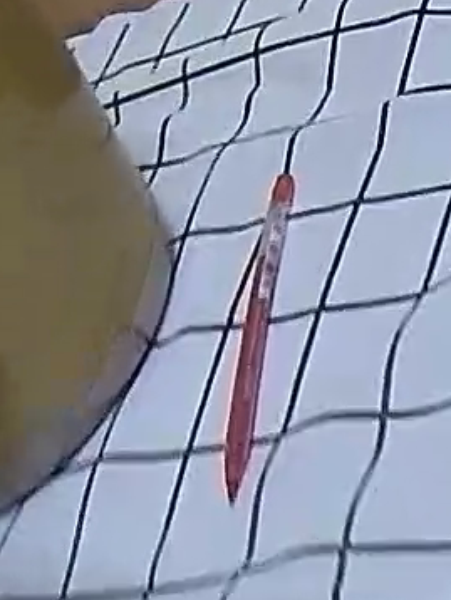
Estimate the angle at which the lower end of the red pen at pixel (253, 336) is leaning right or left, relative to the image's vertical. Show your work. Ends: lower (232, 500); upper (285, 173)
Result: 9° left
